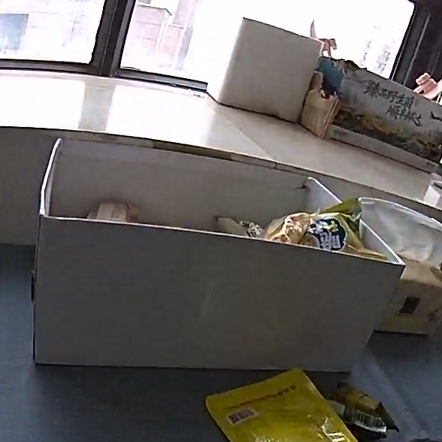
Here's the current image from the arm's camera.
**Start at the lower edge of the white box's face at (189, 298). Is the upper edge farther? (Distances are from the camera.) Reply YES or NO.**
NO

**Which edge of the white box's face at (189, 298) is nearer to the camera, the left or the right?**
The left edge.

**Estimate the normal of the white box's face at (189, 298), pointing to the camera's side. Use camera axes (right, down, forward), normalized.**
[0.25, 0.41, -0.88]

